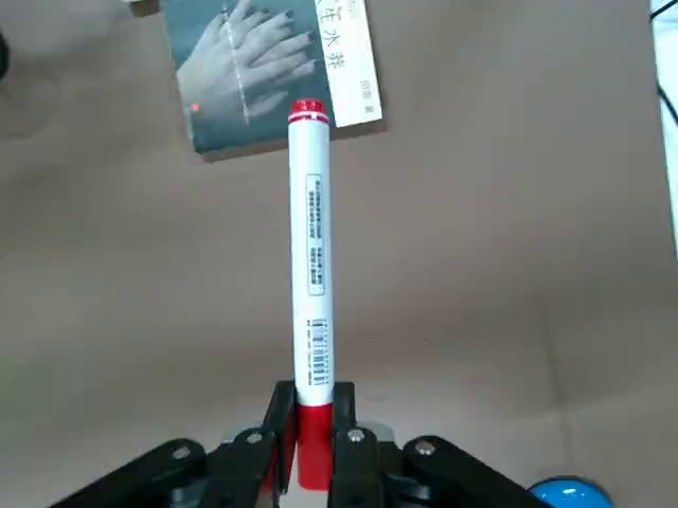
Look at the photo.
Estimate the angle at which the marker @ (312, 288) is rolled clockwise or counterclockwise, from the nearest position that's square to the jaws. 1° counterclockwise
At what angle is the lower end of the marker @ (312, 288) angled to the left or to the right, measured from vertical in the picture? 1° to the right
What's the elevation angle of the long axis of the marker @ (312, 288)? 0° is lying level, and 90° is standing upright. 14°
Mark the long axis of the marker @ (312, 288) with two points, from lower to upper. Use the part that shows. (317, 490) and (308, 99)
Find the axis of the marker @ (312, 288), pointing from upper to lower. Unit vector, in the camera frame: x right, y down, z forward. (0.03, 1.00, -0.07)
